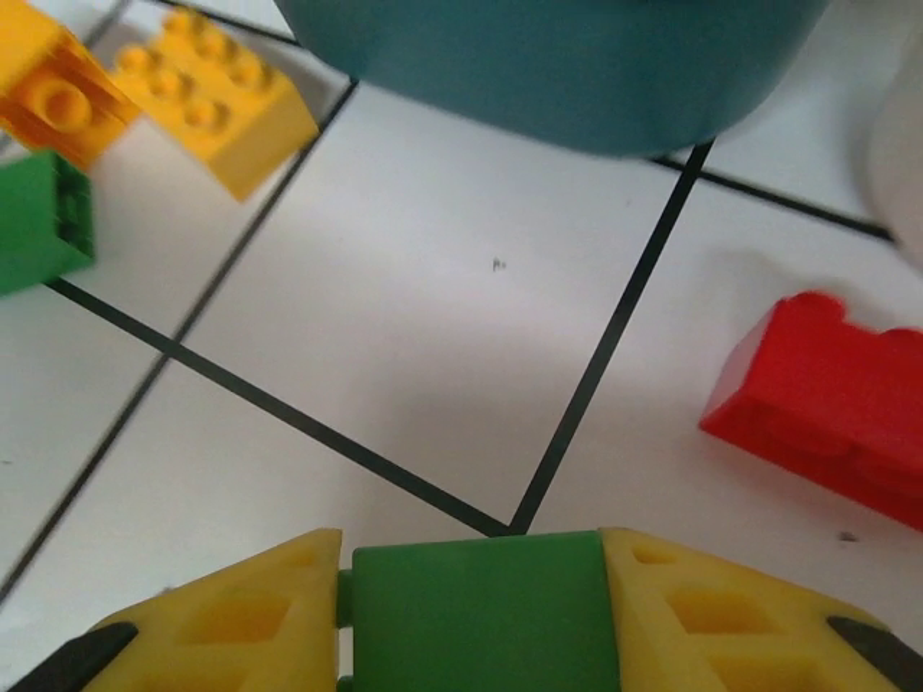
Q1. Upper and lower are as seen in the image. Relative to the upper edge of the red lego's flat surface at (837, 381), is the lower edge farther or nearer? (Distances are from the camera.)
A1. Nearer.

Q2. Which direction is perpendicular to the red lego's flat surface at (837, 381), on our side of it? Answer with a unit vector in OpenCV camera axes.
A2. [-0.15, -0.39, -0.91]

